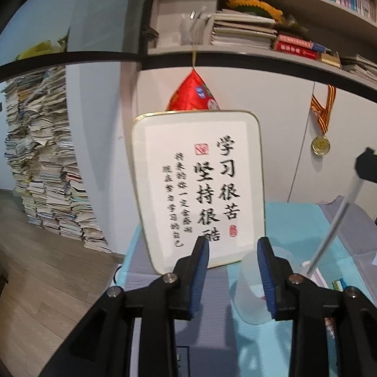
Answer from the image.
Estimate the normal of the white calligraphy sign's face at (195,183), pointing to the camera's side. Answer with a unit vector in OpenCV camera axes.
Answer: (0.12, 0.12, -0.99)
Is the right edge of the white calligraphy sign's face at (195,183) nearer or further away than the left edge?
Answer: further away
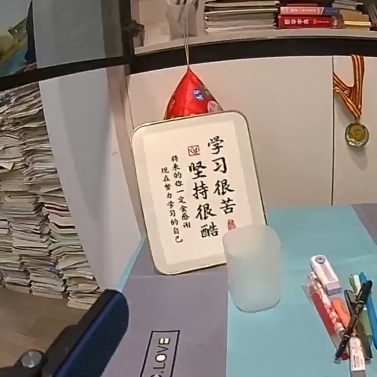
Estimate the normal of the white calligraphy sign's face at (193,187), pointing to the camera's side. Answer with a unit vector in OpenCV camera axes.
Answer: (0.01, -0.05, -1.00)
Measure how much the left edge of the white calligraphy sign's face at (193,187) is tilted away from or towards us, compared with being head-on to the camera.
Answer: towards us by 2°
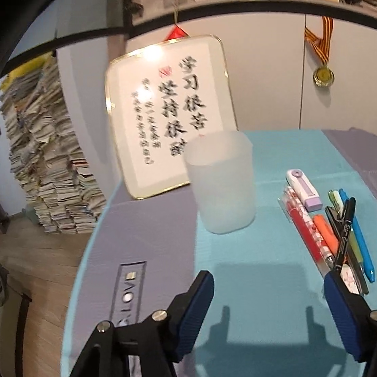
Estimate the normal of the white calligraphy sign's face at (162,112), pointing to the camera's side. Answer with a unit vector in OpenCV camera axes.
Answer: (-0.01, 0.17, -0.98)
